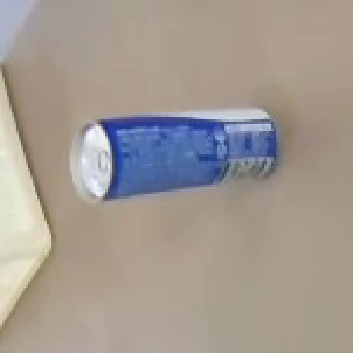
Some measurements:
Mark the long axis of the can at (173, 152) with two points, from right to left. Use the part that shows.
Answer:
(275, 140) and (70, 170)
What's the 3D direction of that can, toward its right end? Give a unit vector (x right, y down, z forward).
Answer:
[0.86, -0.12, 0.49]
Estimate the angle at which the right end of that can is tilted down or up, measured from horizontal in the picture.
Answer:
8 degrees up
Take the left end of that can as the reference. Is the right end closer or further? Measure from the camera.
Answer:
further
